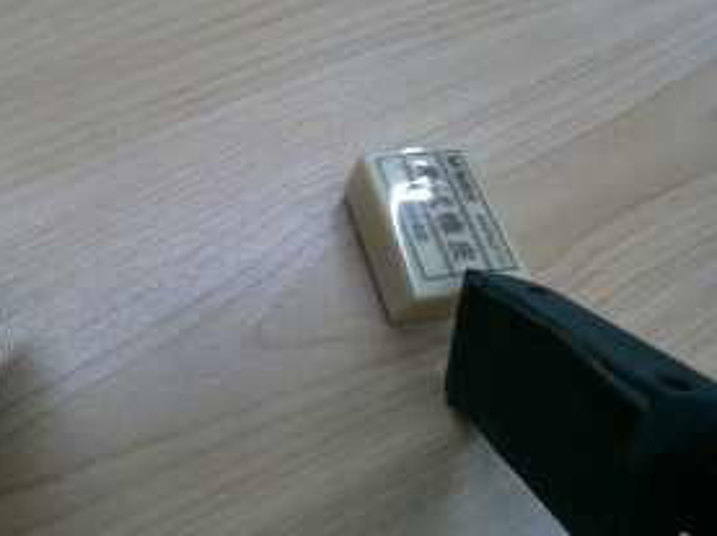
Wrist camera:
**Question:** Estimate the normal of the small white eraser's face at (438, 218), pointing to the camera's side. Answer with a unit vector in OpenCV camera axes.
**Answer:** x=0.25, y=-0.44, z=-0.86

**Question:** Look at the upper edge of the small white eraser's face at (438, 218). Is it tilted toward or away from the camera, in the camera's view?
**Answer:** away from the camera

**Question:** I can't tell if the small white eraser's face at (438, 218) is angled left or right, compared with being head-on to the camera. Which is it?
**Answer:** right

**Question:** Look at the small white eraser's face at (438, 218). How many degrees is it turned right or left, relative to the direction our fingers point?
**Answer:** left by 3°

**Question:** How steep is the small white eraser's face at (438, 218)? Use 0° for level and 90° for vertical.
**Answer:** 3°

